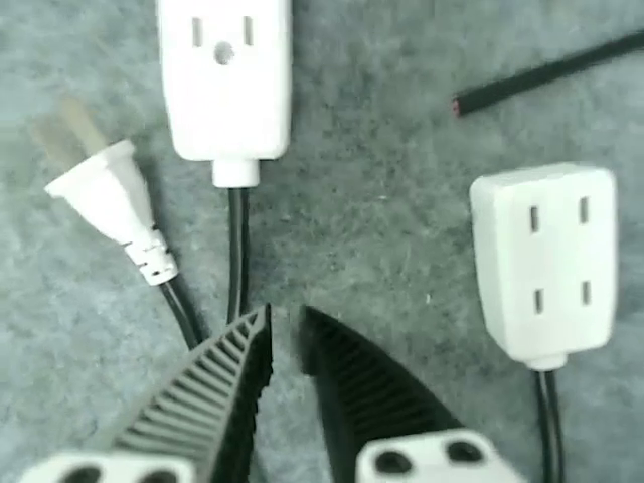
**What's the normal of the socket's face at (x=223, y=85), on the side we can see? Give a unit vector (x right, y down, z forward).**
(-0.01, 0.29, -0.96)

